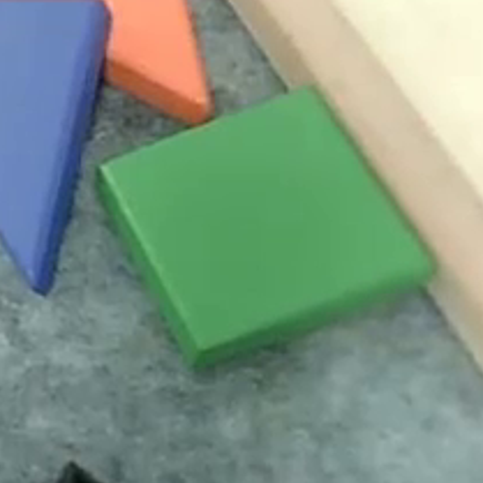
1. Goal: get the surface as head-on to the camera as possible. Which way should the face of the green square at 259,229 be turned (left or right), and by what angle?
Turn it 13° left
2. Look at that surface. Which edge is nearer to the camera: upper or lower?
The lower edge
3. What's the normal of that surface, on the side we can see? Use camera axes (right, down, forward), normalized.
[0.19, -0.43, -0.88]
